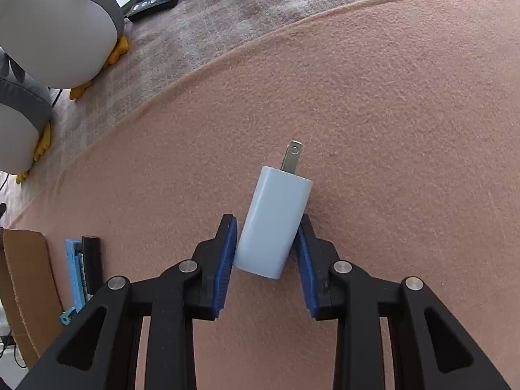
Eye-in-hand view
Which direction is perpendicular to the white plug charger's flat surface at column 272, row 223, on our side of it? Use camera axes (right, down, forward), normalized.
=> (0.00, 0.06, -1.00)
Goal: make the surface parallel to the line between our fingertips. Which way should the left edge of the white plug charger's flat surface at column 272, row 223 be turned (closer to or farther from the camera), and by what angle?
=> Turn it farther from the camera by 1 degree
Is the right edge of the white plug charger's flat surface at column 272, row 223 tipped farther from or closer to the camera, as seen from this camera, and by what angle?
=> Farther by 3 degrees
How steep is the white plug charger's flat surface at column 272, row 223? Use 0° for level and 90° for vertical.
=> 18 degrees
